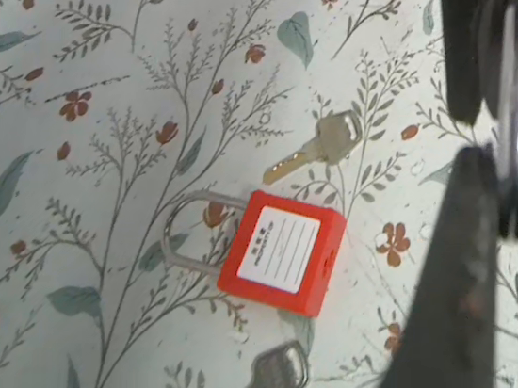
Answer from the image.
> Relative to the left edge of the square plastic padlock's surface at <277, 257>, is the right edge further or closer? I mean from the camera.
closer
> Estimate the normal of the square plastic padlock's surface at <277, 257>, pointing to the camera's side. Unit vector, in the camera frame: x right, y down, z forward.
[-0.35, -0.24, -0.90]
